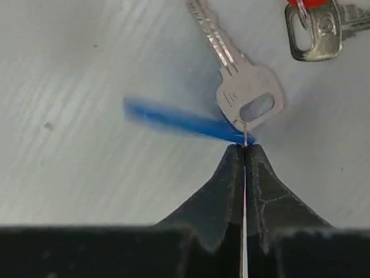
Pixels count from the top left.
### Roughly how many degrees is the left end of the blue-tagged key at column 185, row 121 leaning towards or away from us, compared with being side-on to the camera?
Away by 8°

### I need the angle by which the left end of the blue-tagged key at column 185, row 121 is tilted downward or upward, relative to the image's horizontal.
Up by 15°

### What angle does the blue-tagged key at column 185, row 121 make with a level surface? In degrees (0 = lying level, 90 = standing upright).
2°

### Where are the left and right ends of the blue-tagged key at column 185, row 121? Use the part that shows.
column 122, row 105 and column 245, row 137

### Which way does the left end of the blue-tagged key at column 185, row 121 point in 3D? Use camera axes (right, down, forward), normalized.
x=-0.96, y=-0.26, z=0.12

